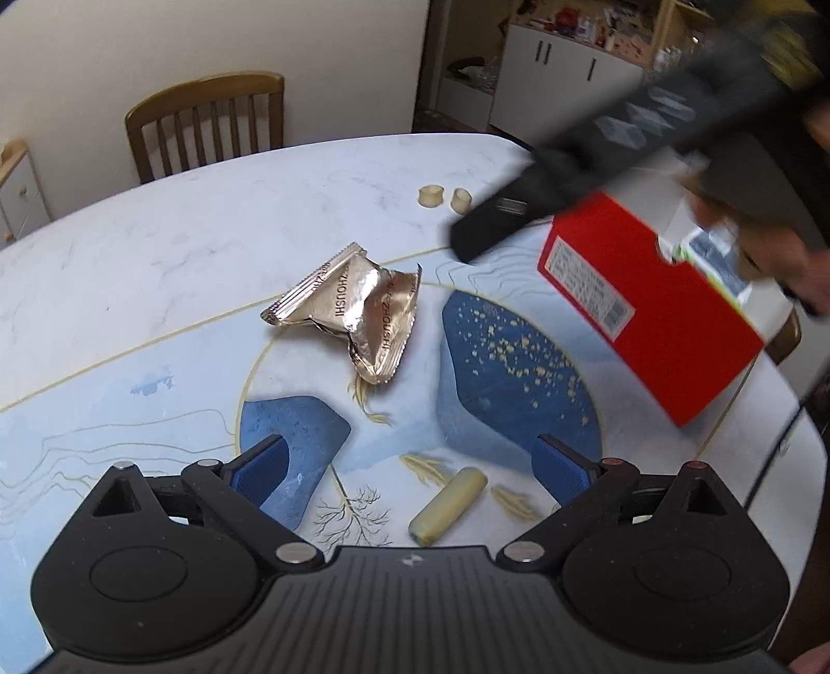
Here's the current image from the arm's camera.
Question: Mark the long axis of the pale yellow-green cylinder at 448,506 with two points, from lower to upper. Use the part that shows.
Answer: 415,541 and 479,469

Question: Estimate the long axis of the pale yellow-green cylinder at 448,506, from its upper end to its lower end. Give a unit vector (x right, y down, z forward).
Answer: (-0.65, 0.51, -0.56)

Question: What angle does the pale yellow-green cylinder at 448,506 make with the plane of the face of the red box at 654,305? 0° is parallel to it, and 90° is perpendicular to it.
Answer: 70°

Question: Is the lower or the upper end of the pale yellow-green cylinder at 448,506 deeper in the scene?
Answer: Upper

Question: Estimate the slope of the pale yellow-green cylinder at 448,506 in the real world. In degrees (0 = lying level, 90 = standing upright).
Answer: 0°

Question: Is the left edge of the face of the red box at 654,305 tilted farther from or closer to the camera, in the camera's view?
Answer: Farther

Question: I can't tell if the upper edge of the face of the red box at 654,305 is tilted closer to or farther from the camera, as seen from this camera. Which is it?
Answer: Closer

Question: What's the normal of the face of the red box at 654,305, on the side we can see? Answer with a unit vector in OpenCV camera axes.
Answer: (-0.87, 0.30, -0.39)

